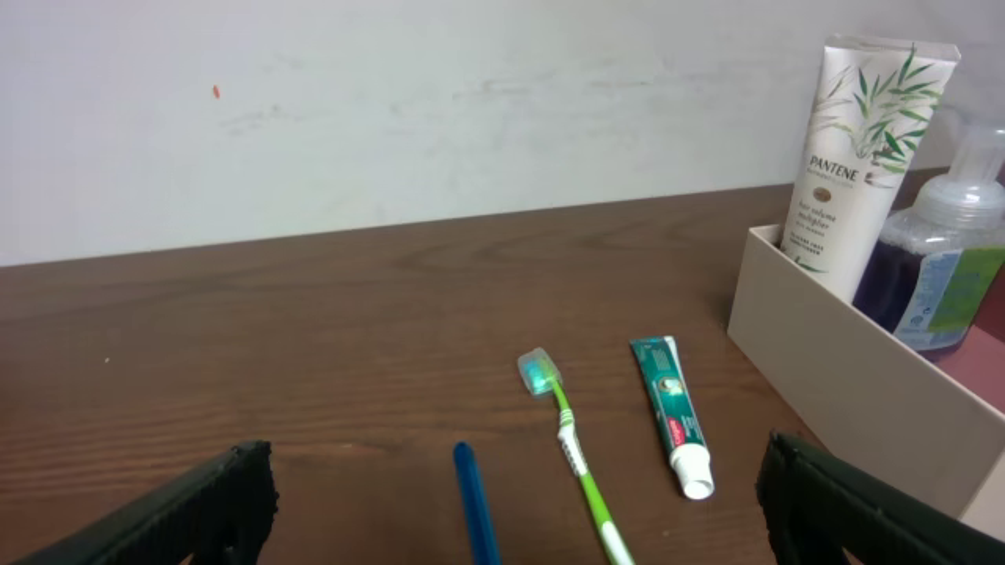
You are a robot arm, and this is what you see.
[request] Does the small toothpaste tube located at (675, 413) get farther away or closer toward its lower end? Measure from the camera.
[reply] closer
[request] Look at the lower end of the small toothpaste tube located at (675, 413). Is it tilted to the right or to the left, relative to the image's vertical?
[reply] to the right
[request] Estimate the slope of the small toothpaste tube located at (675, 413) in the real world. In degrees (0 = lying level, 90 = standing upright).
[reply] 0°
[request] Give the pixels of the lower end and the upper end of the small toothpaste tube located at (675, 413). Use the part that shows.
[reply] (702, 498) and (650, 336)
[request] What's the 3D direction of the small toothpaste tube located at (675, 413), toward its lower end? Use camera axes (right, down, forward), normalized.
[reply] x=-0.05, y=0.52, z=-0.85
